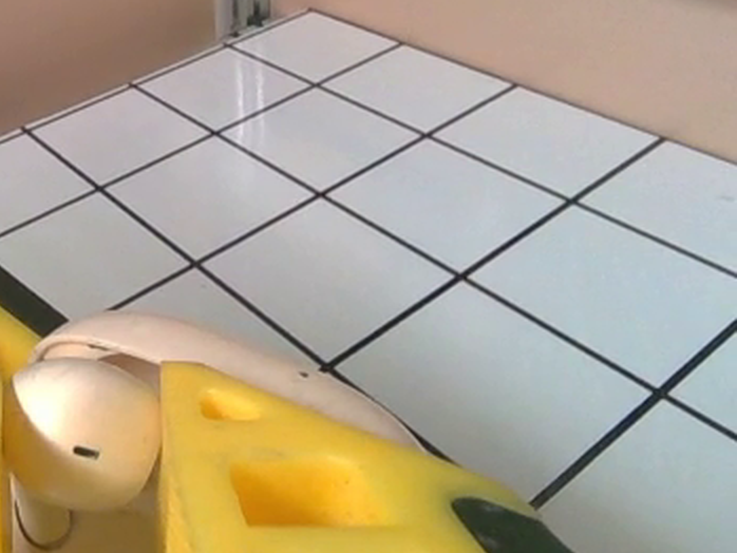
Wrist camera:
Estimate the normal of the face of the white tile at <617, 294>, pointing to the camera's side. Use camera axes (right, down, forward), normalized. x=0.07, y=-0.75, z=-0.66
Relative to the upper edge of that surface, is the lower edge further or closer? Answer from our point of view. closer
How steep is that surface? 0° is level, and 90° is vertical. 0 deg
